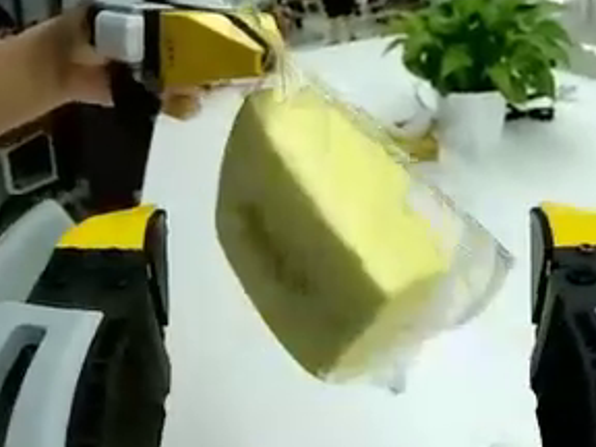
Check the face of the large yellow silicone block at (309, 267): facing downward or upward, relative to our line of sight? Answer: down
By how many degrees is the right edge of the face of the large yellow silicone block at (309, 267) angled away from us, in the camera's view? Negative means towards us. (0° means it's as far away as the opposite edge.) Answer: -56
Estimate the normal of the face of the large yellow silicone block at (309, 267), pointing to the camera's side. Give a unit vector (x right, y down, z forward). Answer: (-0.81, 0.19, -0.55)
